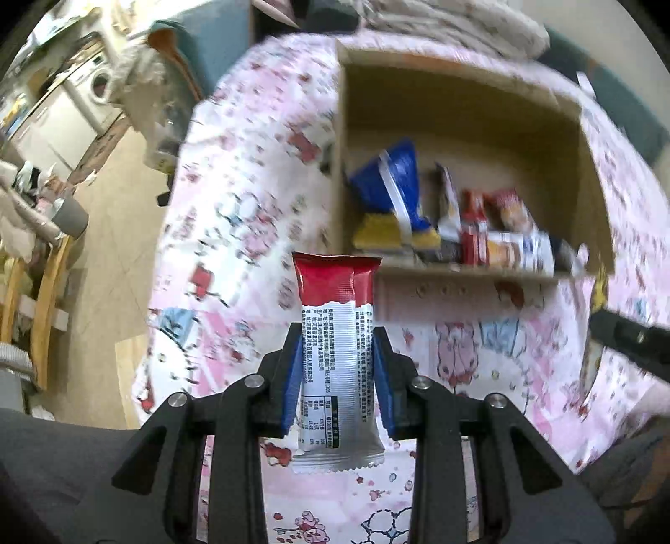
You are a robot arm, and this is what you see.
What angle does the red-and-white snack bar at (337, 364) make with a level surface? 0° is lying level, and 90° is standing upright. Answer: 3°
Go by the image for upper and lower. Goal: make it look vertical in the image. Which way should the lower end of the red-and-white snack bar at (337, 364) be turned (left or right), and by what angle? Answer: 0°
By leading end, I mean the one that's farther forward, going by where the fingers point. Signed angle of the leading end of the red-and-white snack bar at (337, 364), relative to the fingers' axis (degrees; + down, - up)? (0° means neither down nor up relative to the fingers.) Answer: -54
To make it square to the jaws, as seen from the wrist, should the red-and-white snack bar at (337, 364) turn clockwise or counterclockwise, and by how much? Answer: 0°
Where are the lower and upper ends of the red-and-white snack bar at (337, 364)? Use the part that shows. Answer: (336, 473) and (338, 254)
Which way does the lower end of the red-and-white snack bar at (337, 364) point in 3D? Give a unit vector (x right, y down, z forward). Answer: (-0.01, 0.94, -0.34)
